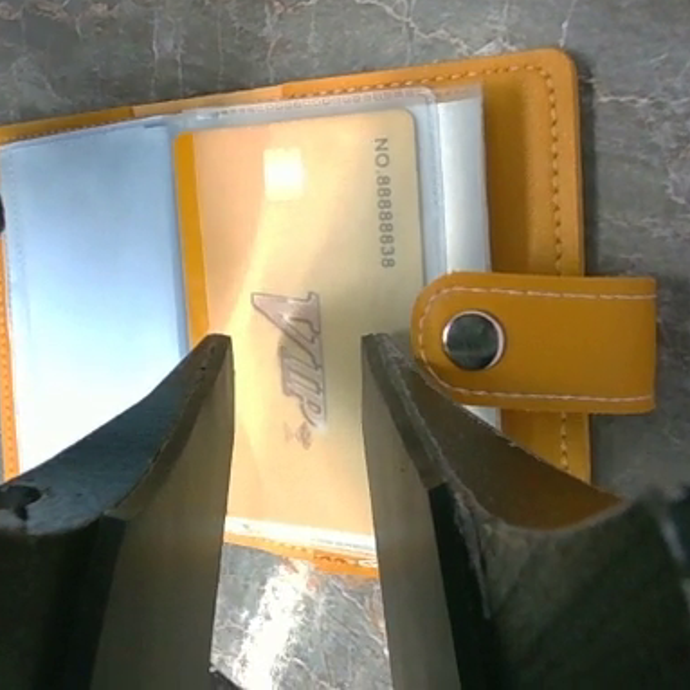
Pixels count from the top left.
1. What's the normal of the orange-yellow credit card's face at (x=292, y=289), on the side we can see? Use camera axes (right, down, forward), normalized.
x=-0.44, y=0.20, z=-0.88
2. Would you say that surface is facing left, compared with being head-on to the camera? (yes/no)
Yes
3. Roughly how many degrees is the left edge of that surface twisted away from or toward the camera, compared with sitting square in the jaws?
29 degrees away from the camera
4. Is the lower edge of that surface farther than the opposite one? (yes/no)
Yes
